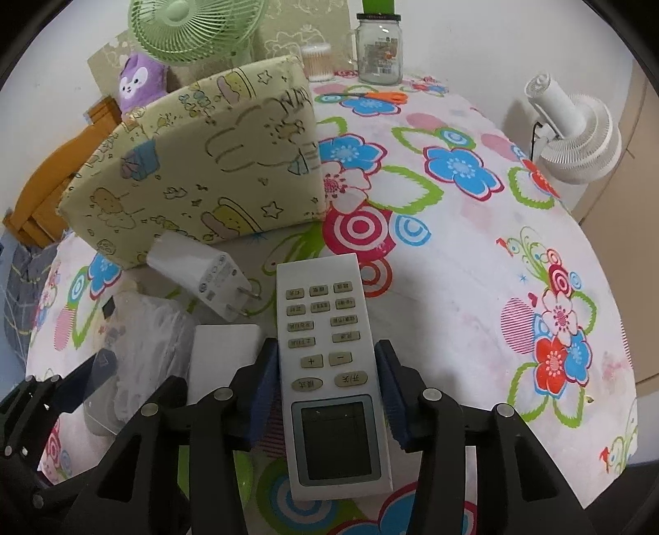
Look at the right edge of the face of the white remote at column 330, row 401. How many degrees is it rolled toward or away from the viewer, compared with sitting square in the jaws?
1 degree away

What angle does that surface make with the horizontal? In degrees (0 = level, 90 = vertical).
8 degrees

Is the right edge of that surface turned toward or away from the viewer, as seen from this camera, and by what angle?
2 degrees away

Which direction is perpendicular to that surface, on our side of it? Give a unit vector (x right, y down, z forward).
x=0.02, y=-0.60, z=-0.80

